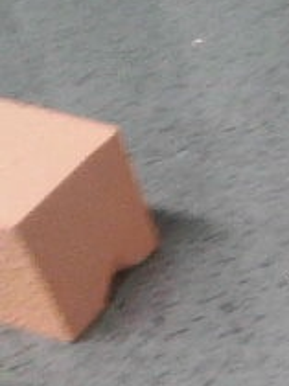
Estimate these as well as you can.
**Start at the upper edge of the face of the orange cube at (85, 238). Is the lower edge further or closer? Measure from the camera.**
further

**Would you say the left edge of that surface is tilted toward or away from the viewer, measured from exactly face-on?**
toward

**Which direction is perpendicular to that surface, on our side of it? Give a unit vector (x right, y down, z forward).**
(0.84, 0.21, -0.50)

